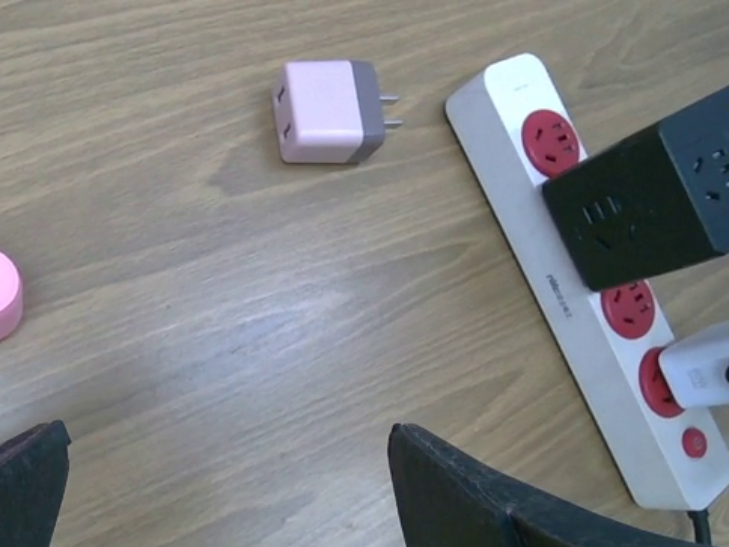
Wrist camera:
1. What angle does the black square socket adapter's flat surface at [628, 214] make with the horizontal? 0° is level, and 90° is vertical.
89°
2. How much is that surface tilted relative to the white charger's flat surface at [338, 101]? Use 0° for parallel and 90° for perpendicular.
86°
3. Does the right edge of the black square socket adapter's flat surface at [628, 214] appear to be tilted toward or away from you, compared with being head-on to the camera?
toward
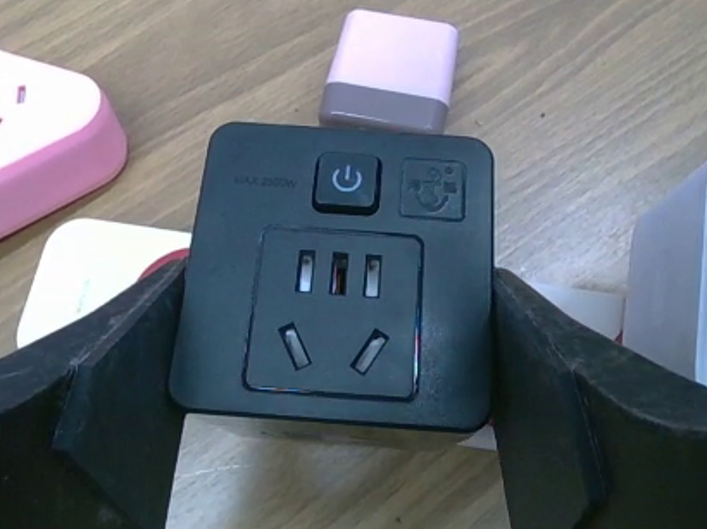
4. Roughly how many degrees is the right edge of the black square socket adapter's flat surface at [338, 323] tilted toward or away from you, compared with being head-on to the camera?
toward by 2°
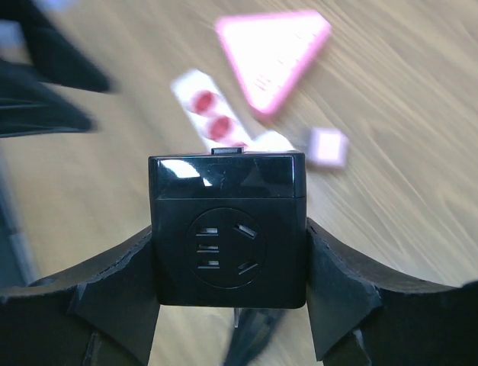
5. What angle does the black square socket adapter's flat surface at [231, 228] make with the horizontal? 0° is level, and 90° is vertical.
21°
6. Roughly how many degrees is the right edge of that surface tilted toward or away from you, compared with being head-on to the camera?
toward by 8°
